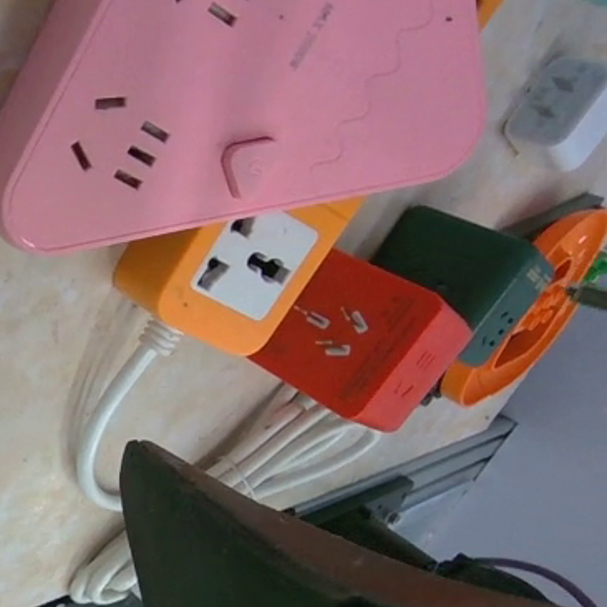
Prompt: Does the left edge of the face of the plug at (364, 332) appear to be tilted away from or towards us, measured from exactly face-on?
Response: away

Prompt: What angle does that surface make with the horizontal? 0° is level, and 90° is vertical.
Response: 89 degrees

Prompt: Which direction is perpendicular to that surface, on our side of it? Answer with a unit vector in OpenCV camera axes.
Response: x=-0.32, y=-0.23, z=-0.92

